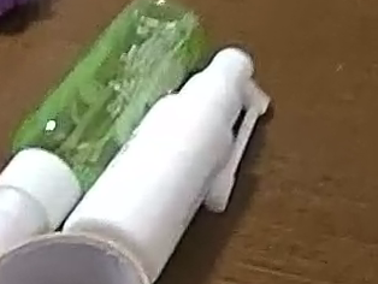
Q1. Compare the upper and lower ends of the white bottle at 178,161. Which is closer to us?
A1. lower

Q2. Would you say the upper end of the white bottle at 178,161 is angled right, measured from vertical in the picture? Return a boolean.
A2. true

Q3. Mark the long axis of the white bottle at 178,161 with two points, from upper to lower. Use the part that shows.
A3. 258,64 and 99,259

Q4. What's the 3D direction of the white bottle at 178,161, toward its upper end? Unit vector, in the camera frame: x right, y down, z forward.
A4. (0.41, -0.50, 0.76)

